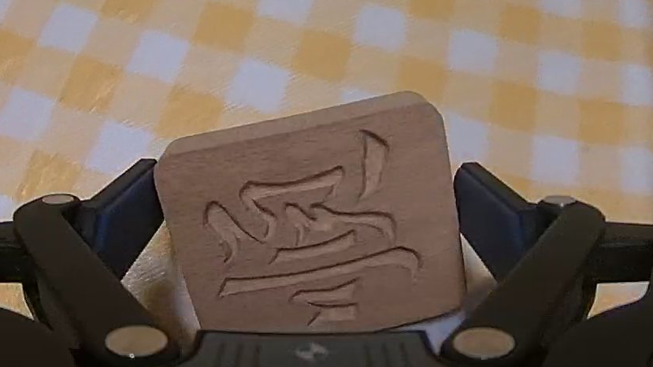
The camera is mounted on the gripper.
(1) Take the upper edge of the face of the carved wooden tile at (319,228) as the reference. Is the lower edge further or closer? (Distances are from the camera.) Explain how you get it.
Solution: Normal (right, down, forward): x=0.04, y=0.26, z=-0.96
Result: further
